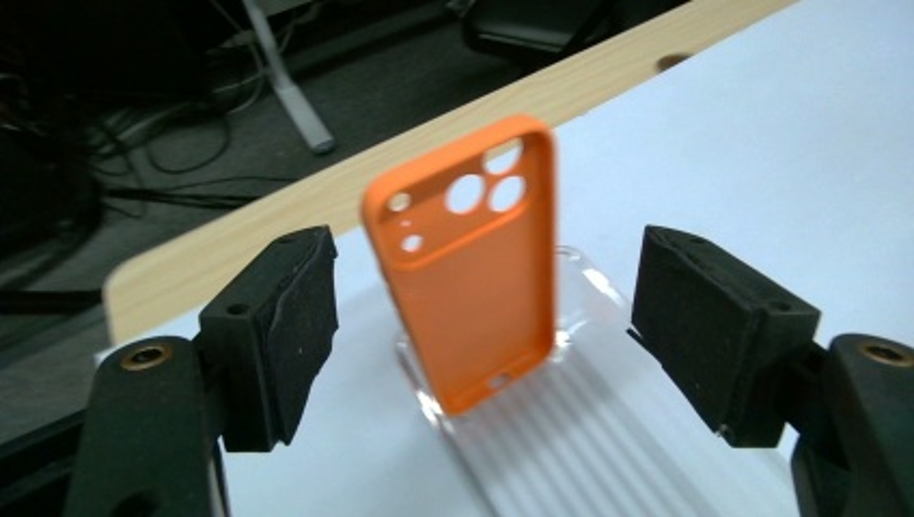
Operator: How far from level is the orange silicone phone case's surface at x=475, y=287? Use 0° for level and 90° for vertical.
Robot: 79 deg
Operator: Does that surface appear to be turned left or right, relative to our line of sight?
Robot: right
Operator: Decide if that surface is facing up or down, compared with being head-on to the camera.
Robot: down
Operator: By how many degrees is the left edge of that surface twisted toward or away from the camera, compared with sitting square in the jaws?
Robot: toward by 28 deg
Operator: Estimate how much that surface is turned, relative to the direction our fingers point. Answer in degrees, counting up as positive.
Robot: -21
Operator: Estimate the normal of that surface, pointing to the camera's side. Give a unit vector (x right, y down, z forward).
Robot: x=0.47, y=0.56, z=-0.68
